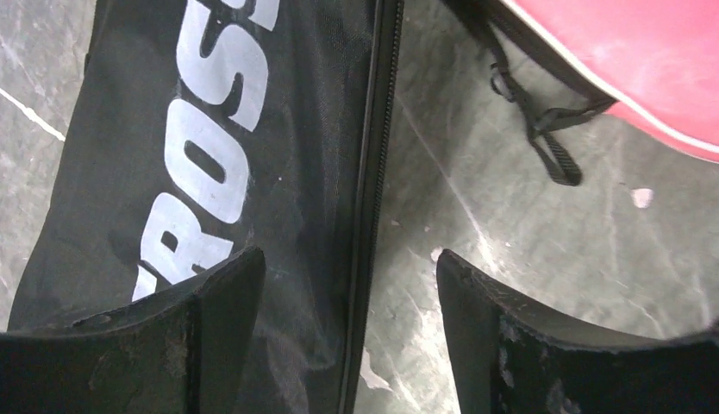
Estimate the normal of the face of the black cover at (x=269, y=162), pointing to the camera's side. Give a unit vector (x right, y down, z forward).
(-0.37, 0.20, -0.91)

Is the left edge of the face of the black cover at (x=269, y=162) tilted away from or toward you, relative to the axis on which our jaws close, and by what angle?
21° away from me

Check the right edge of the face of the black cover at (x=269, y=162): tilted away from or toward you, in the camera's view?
Toward me

